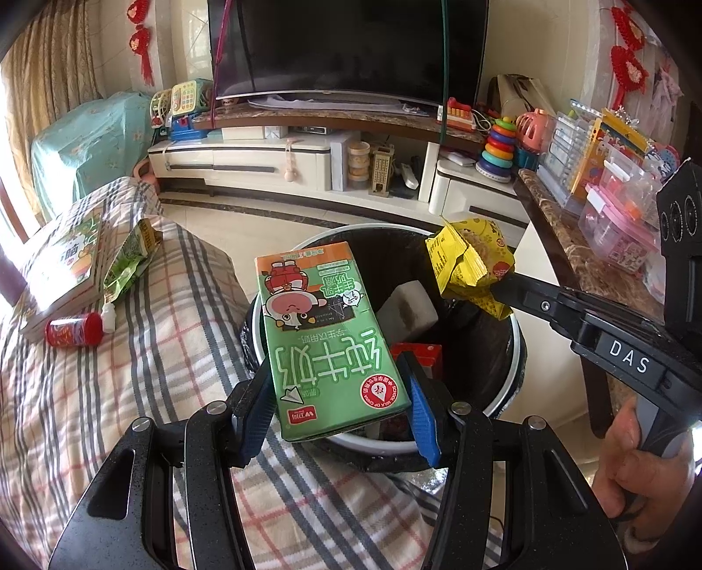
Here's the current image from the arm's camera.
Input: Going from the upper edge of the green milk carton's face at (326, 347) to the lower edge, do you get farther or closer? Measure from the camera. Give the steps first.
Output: Normal (right, down, forward): [0.07, -0.57, -0.82]
Result: Closer.
